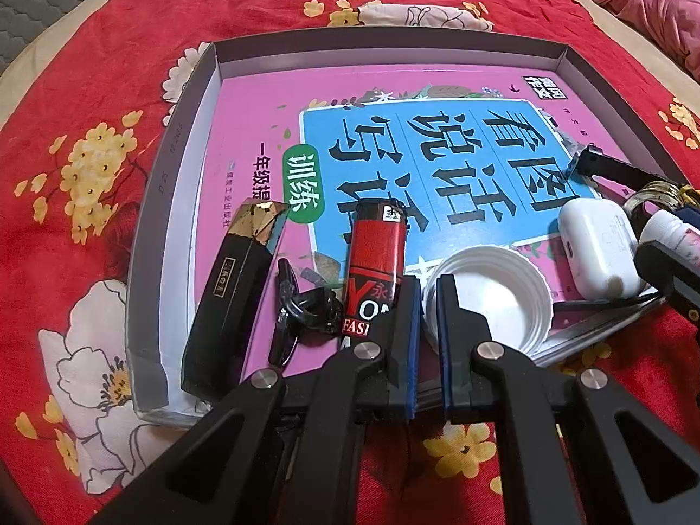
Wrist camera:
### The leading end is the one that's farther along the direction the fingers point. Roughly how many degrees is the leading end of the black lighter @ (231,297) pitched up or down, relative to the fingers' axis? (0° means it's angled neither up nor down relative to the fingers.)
Up by 38°

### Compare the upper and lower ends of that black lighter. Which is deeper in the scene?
The upper end

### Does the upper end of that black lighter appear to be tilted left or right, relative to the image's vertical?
Right

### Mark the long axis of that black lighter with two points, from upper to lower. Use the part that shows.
(268,196) and (204,400)

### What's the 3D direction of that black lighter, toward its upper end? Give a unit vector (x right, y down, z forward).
(0.21, -0.89, 0.40)

